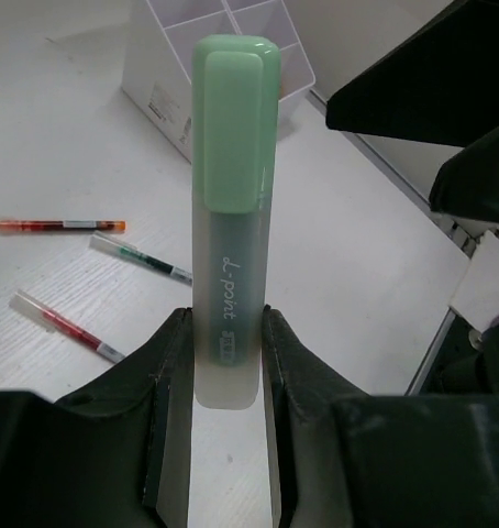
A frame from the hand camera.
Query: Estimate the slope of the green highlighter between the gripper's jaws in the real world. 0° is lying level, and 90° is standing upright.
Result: 47 degrees
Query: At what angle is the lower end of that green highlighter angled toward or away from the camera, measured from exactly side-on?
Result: away from the camera by 23 degrees
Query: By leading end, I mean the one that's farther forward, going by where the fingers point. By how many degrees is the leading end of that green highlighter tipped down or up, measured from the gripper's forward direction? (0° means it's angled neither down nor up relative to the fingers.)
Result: up by 63 degrees
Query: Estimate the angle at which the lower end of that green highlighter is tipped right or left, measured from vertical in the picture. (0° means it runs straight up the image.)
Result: left by 1 degree
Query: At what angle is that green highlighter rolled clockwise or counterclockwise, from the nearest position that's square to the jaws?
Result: clockwise by 3 degrees
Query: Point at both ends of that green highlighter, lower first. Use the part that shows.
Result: (228, 408) and (235, 35)
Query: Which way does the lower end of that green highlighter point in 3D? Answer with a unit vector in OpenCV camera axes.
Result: [-0.04, 0.92, 0.40]
